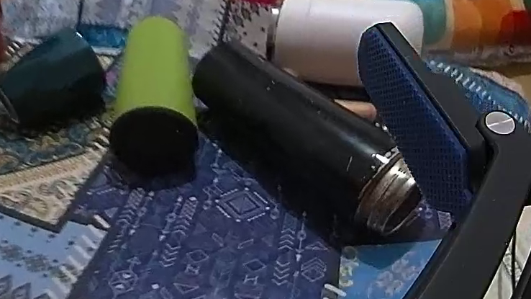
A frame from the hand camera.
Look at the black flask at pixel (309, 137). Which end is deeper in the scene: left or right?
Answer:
The left end.
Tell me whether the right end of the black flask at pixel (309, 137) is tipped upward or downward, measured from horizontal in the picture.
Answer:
Downward.
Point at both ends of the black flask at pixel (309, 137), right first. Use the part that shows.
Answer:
(415, 212) and (205, 55)
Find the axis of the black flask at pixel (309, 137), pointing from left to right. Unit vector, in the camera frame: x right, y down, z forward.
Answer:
x=0.62, y=0.57, z=-0.54
